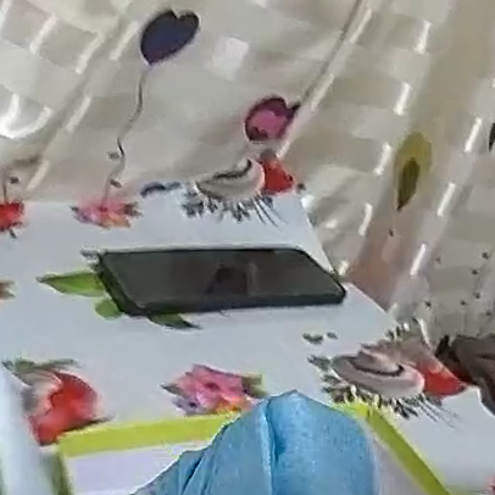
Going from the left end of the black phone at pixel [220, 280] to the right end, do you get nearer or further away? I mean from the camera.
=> further away
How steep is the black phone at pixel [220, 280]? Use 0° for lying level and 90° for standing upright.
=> 0 degrees
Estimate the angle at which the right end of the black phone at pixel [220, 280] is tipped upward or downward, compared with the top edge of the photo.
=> 1 degree upward
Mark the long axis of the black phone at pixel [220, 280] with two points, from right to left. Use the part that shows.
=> [345, 279] and [95, 285]
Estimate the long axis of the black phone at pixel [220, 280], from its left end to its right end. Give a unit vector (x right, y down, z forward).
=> [0.90, 0.01, 0.43]
